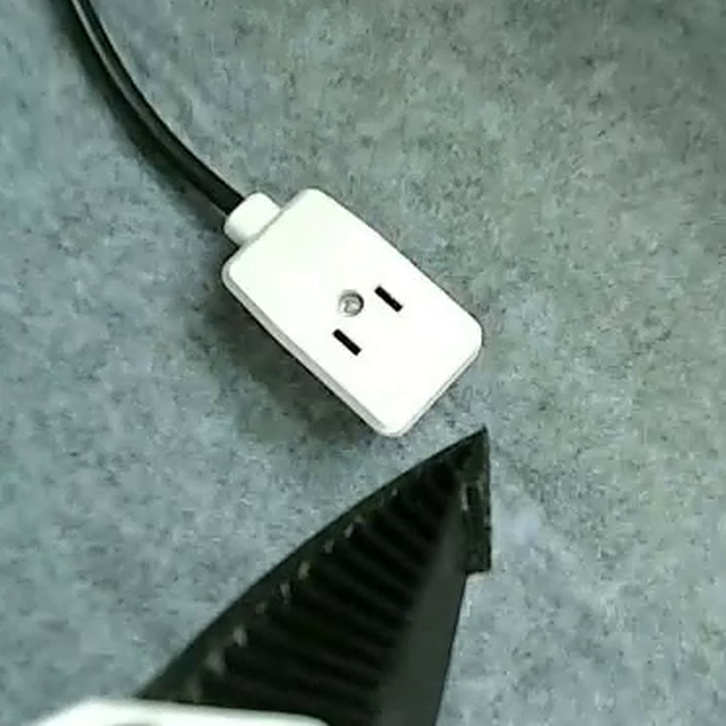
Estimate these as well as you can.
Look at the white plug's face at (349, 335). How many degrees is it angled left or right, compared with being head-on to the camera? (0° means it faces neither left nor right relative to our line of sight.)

Left by 4 degrees.

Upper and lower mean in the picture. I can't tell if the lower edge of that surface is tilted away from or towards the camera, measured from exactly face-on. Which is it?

Towards.

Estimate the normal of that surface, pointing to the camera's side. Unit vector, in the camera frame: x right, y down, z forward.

[-0.05, -0.18, -0.98]

